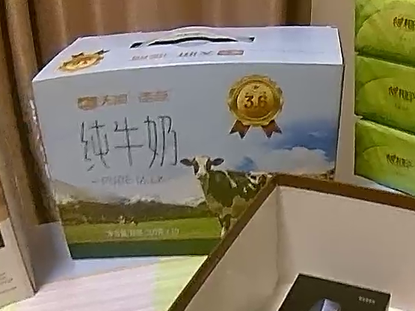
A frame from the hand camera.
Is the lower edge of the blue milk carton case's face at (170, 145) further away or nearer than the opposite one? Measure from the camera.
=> further away
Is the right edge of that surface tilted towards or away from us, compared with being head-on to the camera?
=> towards us
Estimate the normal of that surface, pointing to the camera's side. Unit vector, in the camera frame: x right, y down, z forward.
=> [-0.13, 0.44, -0.89]
